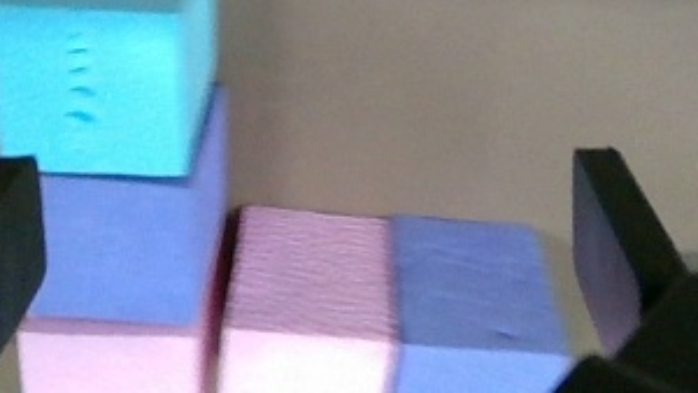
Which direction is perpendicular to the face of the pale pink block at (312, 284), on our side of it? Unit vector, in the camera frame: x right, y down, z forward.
(0.12, -0.73, -0.67)
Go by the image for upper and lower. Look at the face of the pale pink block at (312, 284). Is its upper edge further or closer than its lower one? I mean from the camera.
further
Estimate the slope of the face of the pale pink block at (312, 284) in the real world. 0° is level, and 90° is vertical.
88 degrees
